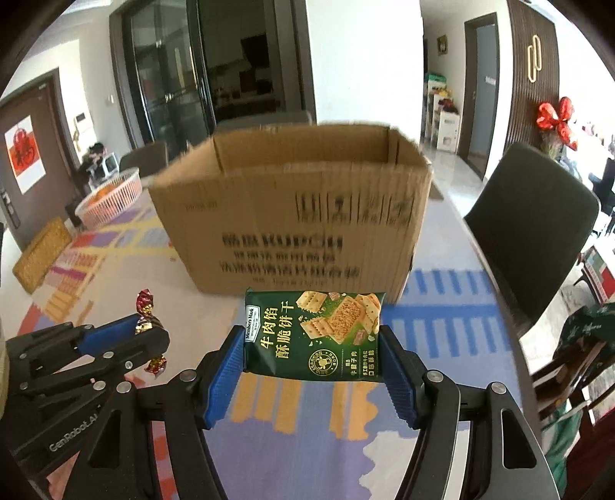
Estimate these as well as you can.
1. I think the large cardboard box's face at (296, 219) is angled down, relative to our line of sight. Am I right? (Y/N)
Y
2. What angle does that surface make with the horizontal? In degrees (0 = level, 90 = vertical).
89°.
